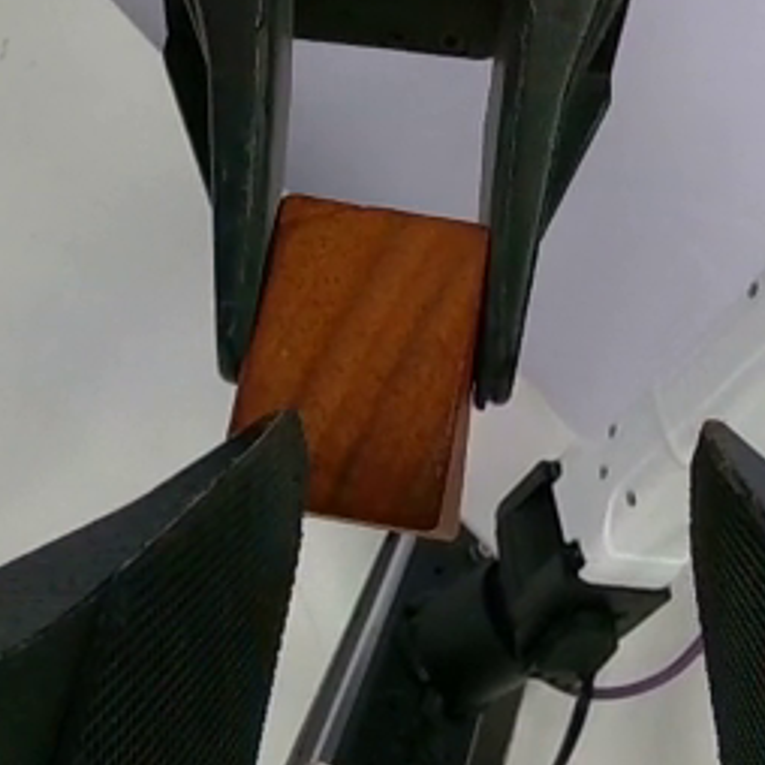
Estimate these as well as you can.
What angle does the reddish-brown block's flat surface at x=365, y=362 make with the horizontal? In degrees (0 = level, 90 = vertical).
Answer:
59°
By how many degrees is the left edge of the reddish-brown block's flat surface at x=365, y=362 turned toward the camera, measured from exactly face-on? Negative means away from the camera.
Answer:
-8
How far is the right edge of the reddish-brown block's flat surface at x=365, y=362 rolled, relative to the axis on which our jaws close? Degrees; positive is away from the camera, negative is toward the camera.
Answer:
1
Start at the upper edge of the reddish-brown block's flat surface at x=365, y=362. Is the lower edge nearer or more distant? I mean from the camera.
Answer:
nearer
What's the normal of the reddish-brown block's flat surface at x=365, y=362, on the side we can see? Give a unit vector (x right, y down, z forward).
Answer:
(-0.12, -0.17, -0.98)
